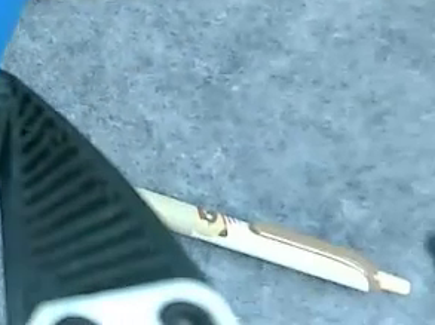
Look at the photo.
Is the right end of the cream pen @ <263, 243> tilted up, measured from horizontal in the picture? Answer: no
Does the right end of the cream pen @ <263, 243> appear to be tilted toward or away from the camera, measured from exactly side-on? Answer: away
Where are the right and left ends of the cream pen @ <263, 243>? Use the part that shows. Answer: <410, 287> and <136, 202>
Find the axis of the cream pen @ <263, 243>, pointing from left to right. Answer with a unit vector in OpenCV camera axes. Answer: x=0.91, y=0.25, z=0.34
